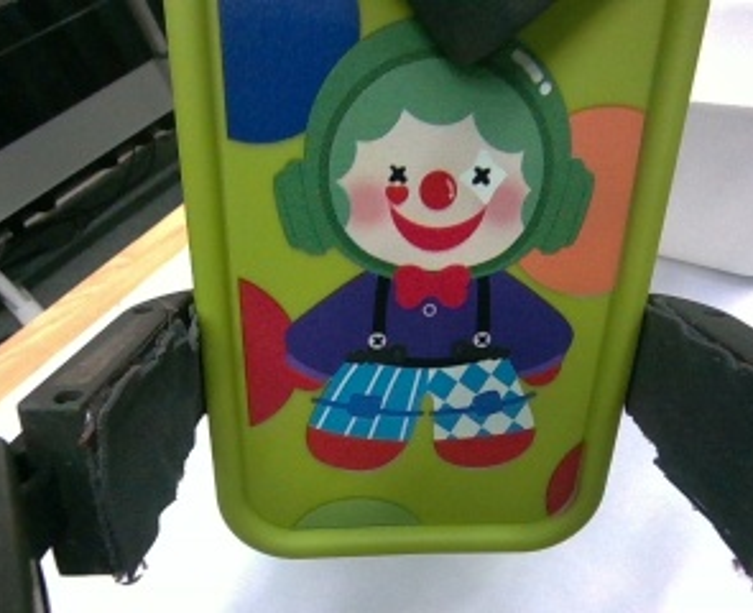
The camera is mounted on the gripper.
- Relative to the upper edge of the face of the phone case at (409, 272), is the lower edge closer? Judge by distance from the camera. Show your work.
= Normal (right, down, forward): (0.04, 0.38, -0.93)
Result: no
